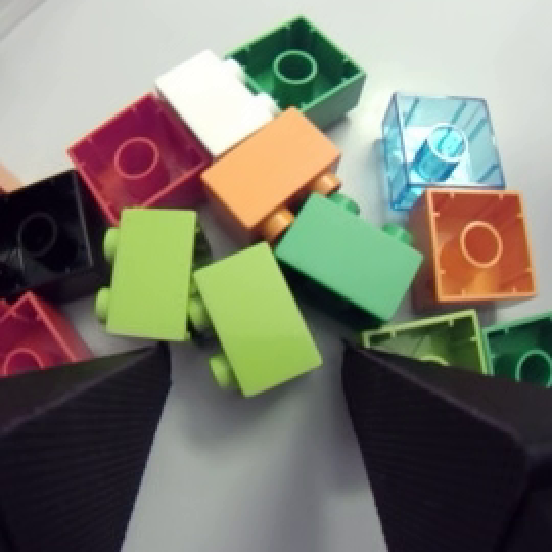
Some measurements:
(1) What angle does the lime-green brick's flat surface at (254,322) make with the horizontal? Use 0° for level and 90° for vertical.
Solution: 1 degree
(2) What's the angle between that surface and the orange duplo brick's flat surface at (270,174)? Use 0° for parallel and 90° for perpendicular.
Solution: 1 degree
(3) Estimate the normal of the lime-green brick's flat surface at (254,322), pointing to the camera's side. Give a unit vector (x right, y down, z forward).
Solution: x=0.02, y=-0.22, z=-0.97
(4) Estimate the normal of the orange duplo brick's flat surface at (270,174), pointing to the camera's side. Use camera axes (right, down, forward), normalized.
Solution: x=0.02, y=-0.22, z=-0.98
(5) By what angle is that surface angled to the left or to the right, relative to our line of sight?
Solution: 1 degree right
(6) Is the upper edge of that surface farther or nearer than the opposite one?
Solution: farther
